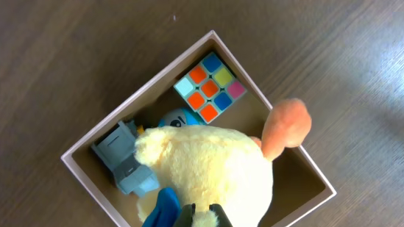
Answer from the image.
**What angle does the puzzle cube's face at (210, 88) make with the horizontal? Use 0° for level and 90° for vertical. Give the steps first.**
Normal (right, down, forward): (-0.05, 0.06, -1.00)
Up: (-0.08, 0.04, -1.00)
Result: 2 deg

